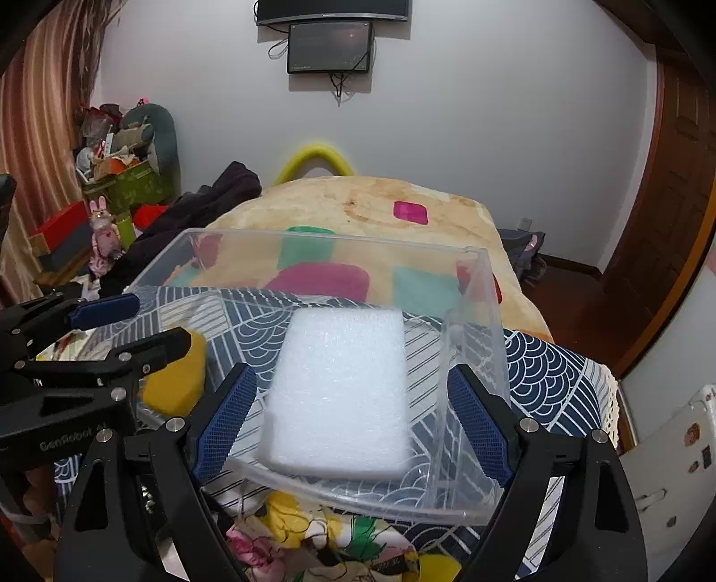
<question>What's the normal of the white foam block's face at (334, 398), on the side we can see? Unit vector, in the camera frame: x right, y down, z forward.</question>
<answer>x=-0.01, y=-0.69, z=-0.72</answer>
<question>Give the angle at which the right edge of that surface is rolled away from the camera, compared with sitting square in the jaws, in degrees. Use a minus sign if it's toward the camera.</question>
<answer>-2</answer>
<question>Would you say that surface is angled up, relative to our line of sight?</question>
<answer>Yep.</answer>
